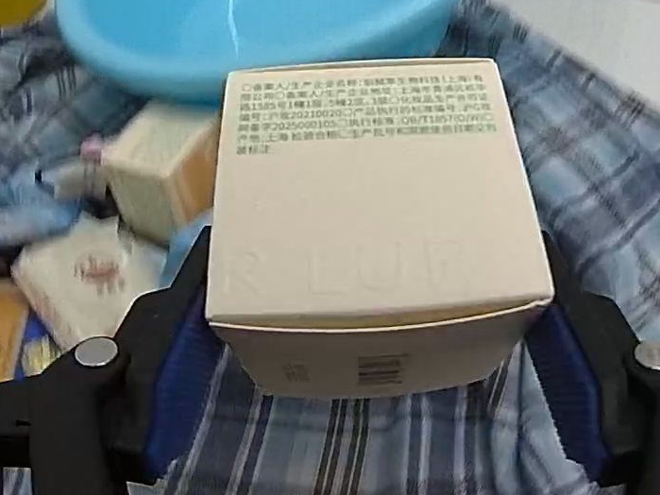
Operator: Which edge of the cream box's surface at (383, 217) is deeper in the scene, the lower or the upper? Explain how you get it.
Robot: Normal (right, down, forward): (-0.06, -0.50, -0.87)
Result: Upper.
